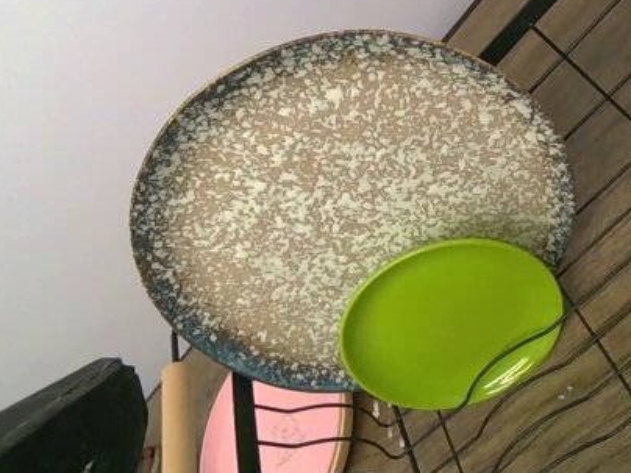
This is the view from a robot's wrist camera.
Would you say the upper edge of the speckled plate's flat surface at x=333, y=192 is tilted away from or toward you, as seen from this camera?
toward me
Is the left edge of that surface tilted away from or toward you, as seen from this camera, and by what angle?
toward me by 6 deg
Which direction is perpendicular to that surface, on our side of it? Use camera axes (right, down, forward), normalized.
[0.06, 0.60, -0.79]
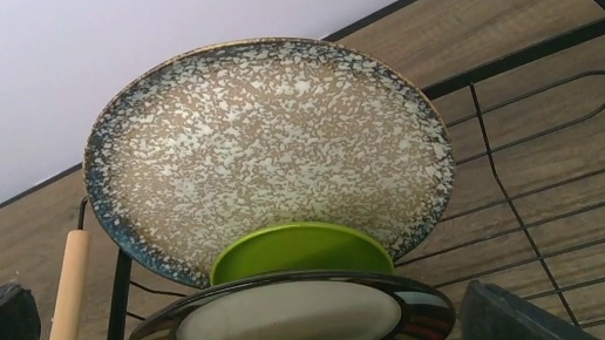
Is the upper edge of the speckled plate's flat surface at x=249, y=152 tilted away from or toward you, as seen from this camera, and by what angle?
toward me by 42 deg
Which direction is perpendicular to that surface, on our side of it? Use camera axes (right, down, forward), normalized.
[0.09, 0.70, -0.71]
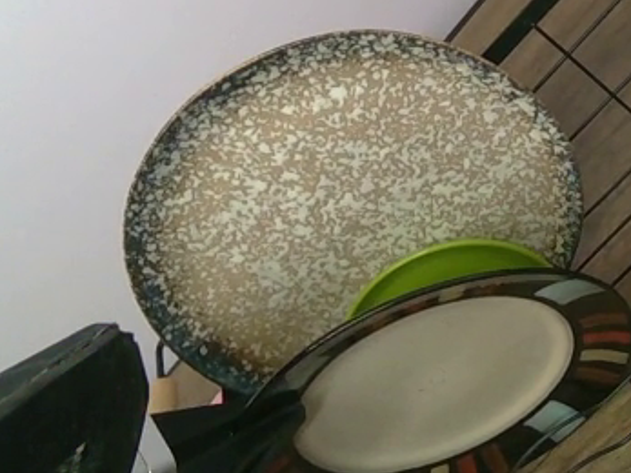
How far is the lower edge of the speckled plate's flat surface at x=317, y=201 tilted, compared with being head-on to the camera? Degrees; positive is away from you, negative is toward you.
32
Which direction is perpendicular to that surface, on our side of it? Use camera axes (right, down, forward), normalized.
[0.07, 0.58, -0.82]
